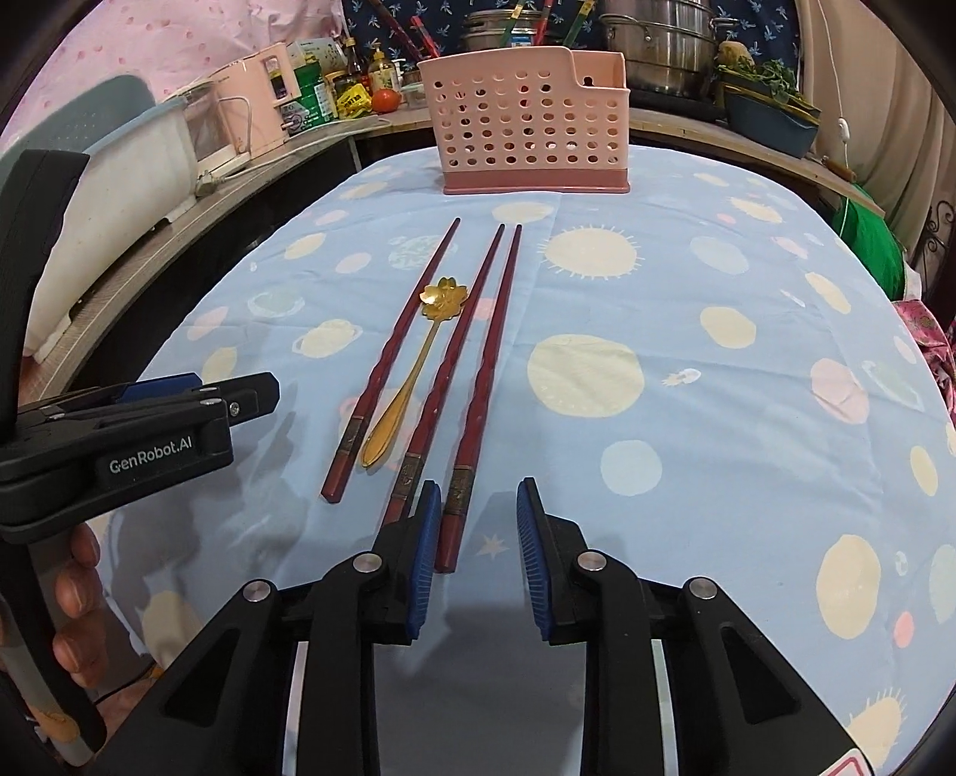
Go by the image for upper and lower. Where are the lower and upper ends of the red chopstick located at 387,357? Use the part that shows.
328,502 and 458,217
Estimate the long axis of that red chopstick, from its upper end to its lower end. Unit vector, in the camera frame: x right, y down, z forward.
x=-0.18, y=0.76, z=-0.62
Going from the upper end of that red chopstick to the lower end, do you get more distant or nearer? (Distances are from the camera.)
nearer
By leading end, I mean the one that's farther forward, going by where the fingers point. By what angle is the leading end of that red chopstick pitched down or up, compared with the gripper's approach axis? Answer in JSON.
{"direction": "up", "degrees": 38}
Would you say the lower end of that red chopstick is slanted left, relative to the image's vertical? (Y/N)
Y
